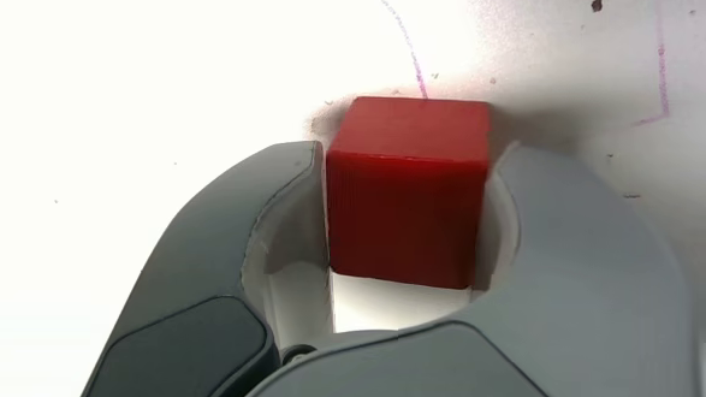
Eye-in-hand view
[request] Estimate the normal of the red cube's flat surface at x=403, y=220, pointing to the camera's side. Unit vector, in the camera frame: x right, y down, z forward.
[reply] [-0.19, 0.42, -0.89]
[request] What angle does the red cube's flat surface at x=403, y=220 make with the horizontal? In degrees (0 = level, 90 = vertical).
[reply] 7°
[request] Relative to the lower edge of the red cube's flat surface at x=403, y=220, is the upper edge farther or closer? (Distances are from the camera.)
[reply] closer
